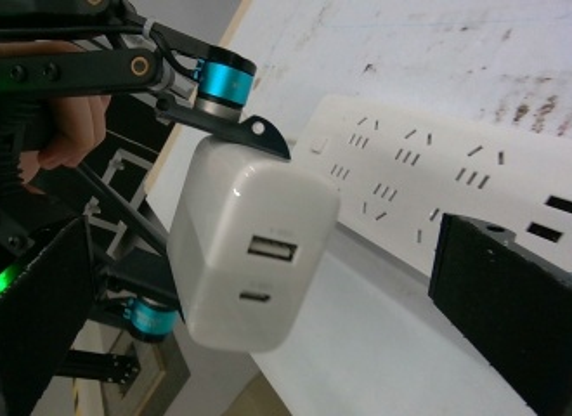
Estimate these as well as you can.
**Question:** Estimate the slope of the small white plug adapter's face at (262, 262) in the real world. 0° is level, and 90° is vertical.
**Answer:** 73°

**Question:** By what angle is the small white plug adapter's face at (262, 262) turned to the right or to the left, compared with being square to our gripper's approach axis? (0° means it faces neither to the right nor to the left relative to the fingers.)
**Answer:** right by 8°

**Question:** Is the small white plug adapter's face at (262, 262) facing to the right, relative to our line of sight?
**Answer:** yes

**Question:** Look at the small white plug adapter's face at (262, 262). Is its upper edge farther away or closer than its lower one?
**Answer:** closer

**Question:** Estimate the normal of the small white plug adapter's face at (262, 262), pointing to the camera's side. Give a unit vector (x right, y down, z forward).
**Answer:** [0.30, 0.30, -0.91]

